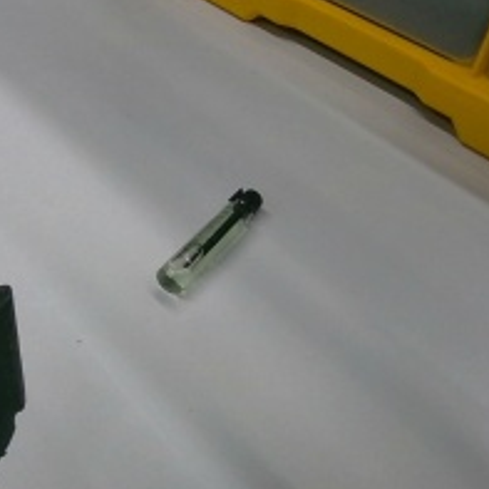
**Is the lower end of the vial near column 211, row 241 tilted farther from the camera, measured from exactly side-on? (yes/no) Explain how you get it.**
Ends: lower column 166, row 290; upper column 257, row 192
Axis, upper to lower (right, down, forward): (-0.53, 0.60, -0.59)
Result: No

